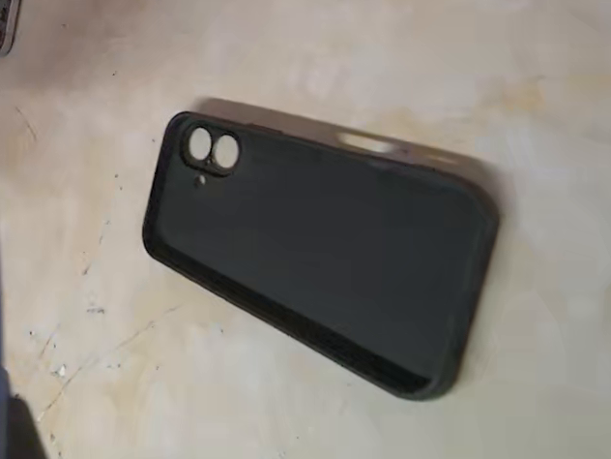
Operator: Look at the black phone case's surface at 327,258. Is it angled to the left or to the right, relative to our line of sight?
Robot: Left
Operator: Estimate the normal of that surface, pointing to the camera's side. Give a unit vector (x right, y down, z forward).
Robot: [-0.58, -0.12, -0.81]
